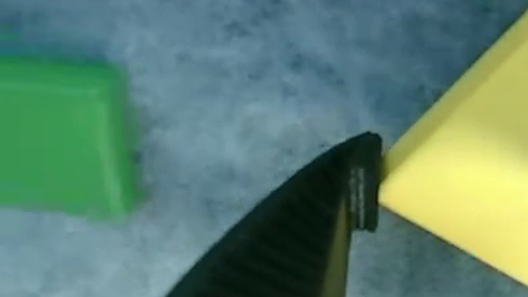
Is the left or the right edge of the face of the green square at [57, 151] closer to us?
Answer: The right edge
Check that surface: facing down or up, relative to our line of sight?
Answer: Down
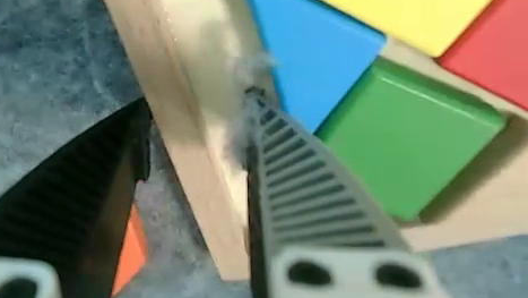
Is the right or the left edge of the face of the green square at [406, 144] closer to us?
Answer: The left edge
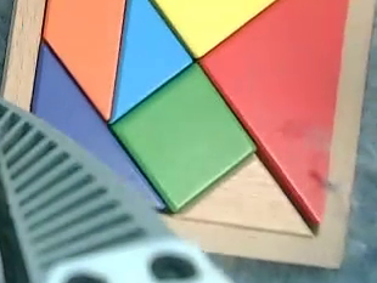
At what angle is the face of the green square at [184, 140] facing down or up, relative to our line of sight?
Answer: 10 deg down
